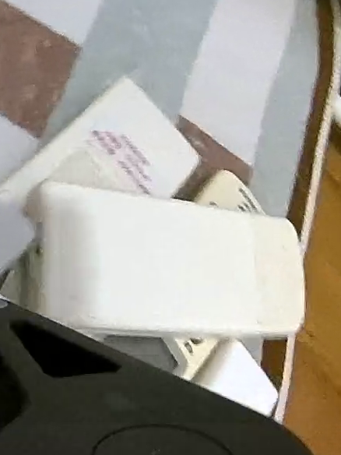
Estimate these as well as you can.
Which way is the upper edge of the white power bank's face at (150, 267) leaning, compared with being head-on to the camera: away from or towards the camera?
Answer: away
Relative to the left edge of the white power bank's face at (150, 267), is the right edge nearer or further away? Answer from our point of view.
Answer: further away
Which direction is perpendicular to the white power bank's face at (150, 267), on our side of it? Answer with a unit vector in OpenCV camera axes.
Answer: (0.59, -0.31, -0.75)
